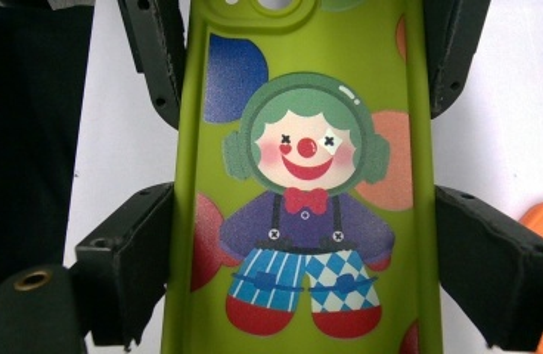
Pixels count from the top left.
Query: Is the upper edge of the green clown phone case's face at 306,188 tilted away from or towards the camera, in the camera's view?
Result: Away from the camera
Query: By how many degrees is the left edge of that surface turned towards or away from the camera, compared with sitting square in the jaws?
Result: 1 degree away from the camera
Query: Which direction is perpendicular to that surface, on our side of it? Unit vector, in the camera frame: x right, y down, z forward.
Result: [0.00, -0.17, -0.98]
